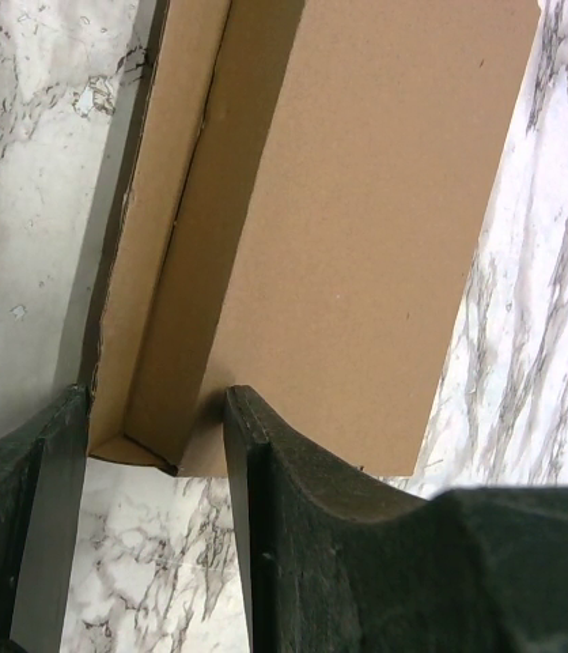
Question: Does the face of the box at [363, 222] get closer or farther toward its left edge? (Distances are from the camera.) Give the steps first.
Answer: Normal (right, down, forward): x=0.72, y=0.19, z=-0.66
Result: Closer.

